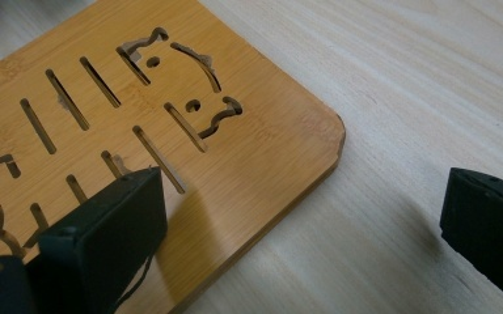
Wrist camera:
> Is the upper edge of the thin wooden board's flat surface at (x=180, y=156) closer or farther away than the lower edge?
Farther away
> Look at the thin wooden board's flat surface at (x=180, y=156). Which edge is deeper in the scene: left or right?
Left
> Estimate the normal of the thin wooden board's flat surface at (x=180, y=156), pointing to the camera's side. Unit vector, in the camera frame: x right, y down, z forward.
[-0.17, -0.36, -0.92]
